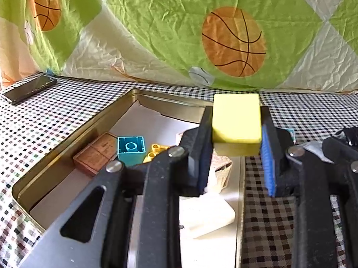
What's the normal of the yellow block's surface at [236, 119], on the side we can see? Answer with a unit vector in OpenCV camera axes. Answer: x=-0.28, y=-0.31, z=-0.91
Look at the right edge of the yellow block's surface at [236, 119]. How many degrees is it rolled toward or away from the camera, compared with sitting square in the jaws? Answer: toward by 3 degrees
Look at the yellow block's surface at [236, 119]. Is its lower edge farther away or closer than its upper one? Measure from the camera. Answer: closer
